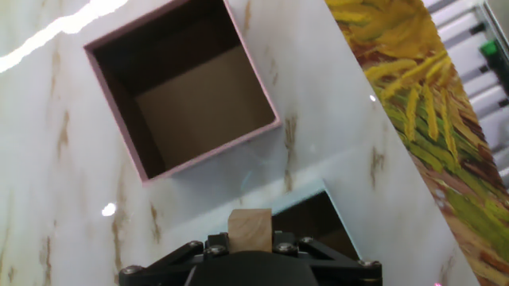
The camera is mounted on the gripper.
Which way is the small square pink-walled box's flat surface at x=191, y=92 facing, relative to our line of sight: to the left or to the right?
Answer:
To the left.
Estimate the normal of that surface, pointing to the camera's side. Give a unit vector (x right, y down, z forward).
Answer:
(-0.11, 0.03, -0.99)
